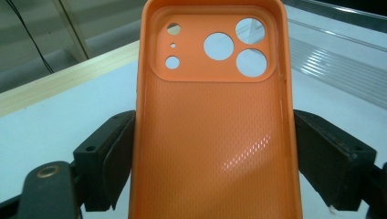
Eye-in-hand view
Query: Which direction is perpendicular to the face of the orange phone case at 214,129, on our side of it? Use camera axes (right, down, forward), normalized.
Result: [-0.02, -0.19, -0.98]
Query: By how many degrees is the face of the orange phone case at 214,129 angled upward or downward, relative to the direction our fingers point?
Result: 28 degrees upward
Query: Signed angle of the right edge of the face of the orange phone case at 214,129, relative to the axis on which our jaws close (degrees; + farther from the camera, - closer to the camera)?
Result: -1
